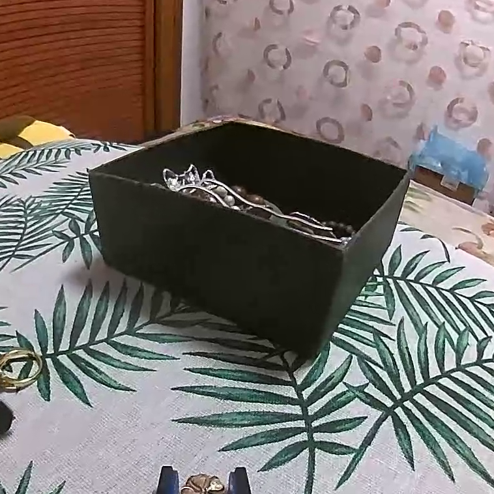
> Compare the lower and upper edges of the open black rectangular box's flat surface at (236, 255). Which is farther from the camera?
lower
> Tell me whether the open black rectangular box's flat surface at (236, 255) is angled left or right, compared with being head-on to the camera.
left
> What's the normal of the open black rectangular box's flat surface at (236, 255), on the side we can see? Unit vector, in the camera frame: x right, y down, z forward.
(-0.52, 0.42, -0.74)
